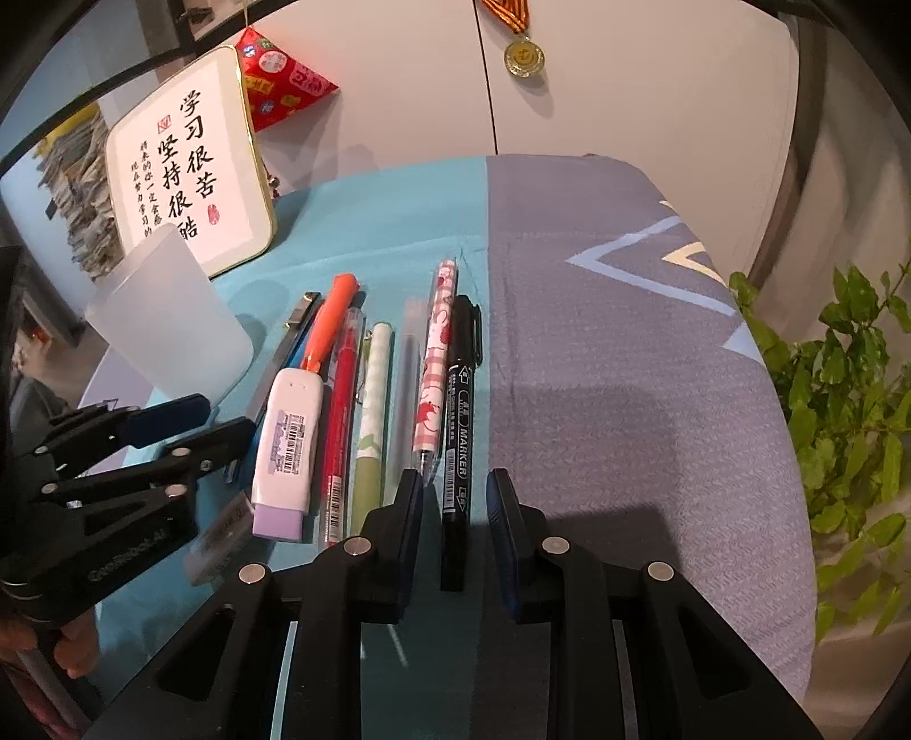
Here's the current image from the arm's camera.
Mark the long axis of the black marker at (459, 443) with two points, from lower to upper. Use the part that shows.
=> (450, 591) and (467, 295)
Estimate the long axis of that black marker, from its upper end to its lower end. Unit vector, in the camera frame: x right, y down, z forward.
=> x=-0.06, y=0.80, z=-0.60
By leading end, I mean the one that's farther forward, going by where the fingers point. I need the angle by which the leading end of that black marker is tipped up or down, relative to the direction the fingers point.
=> 42 deg up
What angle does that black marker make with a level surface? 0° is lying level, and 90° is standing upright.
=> 0 deg
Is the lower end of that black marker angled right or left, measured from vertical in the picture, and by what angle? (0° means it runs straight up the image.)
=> 3 deg left
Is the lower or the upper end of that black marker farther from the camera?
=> upper
